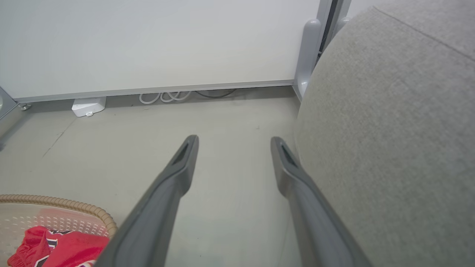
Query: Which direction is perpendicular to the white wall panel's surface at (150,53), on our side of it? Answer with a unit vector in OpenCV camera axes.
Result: [0.04, 0.74, -0.67]
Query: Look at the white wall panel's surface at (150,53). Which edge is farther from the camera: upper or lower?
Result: lower
